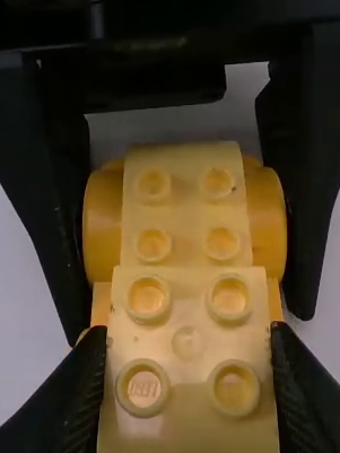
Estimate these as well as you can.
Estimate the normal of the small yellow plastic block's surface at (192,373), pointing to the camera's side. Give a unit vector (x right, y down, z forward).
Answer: [-0.06, -0.40, -0.92]
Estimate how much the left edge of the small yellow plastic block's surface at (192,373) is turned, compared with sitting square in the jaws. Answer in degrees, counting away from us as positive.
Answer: 1
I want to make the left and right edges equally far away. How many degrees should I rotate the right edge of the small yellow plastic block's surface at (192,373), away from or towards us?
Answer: Turn it away from us by 1°
